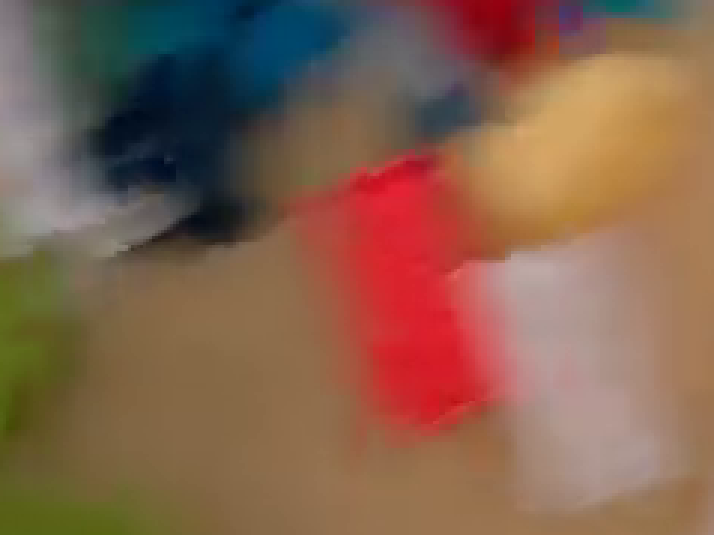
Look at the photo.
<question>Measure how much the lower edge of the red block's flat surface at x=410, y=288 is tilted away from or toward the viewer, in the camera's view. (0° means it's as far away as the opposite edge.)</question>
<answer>17° toward</answer>
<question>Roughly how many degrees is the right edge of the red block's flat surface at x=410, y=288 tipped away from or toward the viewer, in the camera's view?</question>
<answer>8° toward</answer>
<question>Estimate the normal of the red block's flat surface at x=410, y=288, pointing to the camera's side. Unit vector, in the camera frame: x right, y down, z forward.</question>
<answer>[-0.18, -0.31, -0.93]</answer>
